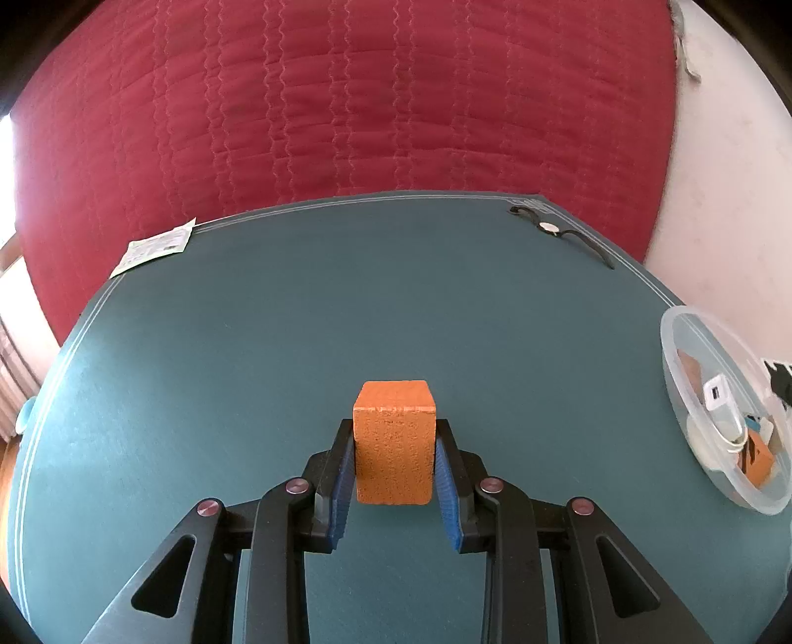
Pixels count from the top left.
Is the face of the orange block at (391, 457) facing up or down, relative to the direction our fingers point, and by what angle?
Up by 7°.
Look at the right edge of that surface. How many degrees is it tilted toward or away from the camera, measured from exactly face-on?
Toward the camera by 5°.
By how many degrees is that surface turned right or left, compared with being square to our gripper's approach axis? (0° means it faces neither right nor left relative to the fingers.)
Left by 4°.
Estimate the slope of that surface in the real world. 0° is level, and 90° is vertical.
54°.
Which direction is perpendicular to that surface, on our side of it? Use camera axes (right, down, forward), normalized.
x=-0.06, y=0.06, z=-1.00
